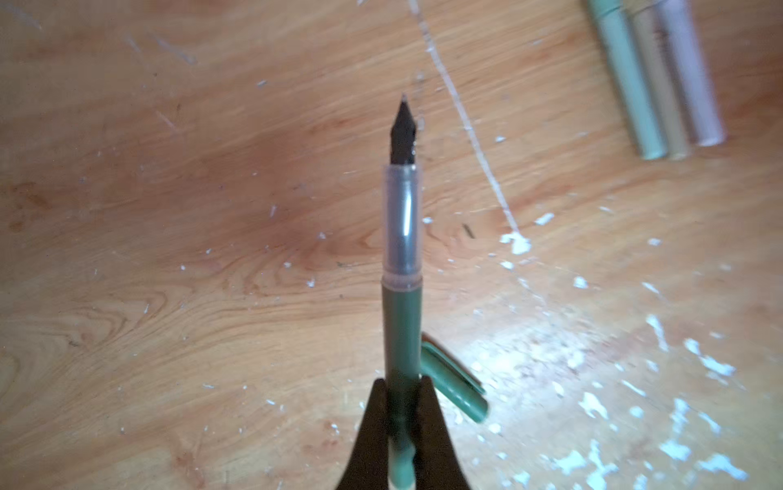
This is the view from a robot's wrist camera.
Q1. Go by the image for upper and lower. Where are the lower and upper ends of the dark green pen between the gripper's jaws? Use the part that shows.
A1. (402, 488) and (401, 95)

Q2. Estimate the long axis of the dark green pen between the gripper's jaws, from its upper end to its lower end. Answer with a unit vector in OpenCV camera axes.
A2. x=0.01, y=0.95, z=0.30

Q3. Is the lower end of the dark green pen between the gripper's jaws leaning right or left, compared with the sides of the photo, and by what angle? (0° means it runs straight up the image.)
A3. 0 degrees

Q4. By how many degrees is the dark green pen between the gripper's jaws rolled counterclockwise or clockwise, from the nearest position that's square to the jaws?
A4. 0 degrees

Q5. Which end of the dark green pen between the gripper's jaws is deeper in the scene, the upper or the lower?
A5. lower

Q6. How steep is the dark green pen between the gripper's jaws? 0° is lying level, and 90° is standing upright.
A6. 13 degrees

